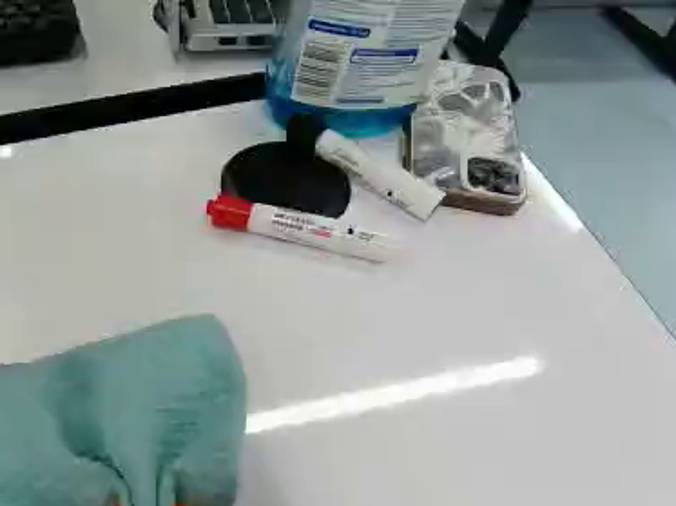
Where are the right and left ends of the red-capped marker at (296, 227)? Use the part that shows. (392, 250) and (206, 206)
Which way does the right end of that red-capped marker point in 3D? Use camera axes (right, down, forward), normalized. [0.94, 0.30, 0.14]
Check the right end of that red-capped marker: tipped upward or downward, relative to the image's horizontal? down
